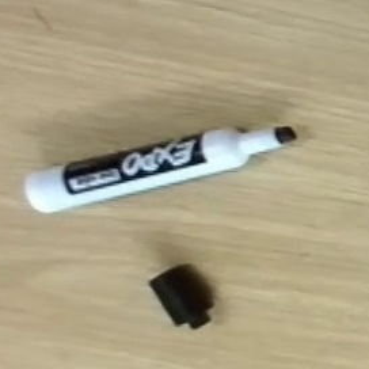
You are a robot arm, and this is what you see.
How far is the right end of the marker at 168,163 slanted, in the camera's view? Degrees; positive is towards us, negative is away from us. 32
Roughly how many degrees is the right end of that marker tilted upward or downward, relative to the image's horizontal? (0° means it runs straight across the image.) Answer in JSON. {"direction": "up", "degrees": 13}
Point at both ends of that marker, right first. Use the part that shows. 295,133 and 26,197
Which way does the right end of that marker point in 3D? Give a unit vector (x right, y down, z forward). (0.82, -0.25, -0.51)
